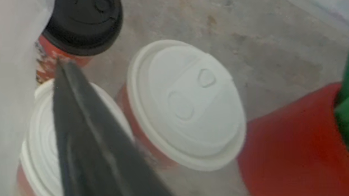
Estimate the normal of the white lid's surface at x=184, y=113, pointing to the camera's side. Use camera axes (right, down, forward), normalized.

x=0.27, y=-0.33, z=-0.90

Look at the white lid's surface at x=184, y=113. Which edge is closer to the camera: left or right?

The left edge.

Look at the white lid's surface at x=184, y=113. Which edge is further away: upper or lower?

The upper edge.

